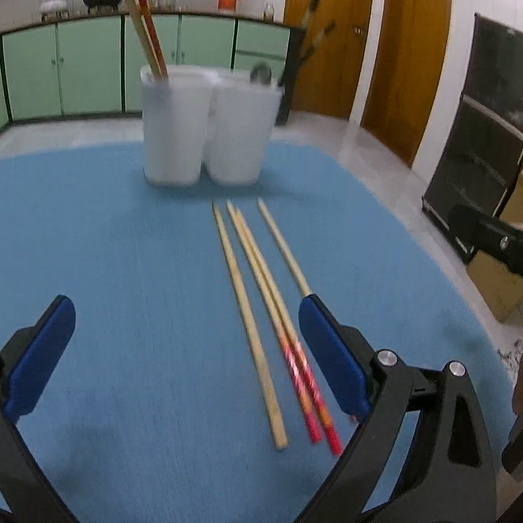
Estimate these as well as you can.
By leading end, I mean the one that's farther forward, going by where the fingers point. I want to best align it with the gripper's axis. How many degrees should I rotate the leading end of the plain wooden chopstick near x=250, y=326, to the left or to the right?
turn it right by 7 degrees

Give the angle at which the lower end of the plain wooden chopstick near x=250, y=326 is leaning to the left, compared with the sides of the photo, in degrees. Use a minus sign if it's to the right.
-16

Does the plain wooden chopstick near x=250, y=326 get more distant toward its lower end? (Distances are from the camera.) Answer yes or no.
no

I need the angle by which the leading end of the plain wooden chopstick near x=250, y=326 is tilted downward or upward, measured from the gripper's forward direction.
up by 24 degrees

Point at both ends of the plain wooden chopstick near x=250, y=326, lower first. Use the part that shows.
x=282, y=449 and x=213, y=202

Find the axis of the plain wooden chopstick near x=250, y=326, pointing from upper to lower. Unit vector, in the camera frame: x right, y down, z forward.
(0.29, 0.72, -0.63)

